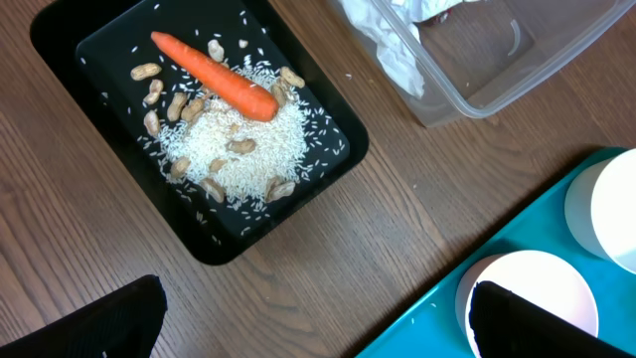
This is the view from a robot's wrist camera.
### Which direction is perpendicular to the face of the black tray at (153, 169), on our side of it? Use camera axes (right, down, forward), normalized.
x=0.06, y=-0.06, z=-1.00

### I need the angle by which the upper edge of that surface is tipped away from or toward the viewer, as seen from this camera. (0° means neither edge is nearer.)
5 deg away

